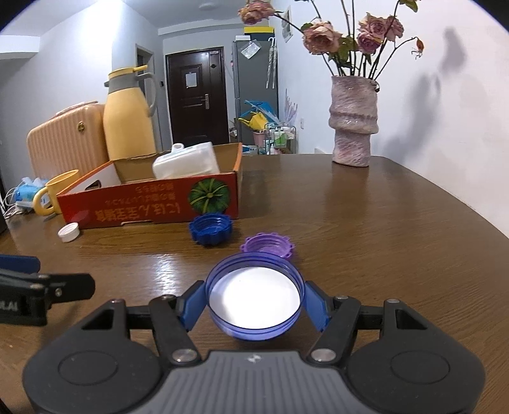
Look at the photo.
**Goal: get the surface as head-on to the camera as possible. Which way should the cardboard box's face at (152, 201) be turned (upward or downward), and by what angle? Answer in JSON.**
{"turn": "up", "degrees": 29}

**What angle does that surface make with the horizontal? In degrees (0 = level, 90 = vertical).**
87°.

